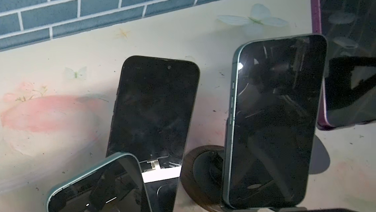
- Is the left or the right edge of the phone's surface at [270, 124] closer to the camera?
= Left
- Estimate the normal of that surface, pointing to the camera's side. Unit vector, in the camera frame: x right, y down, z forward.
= [0.43, 0.01, -0.90]
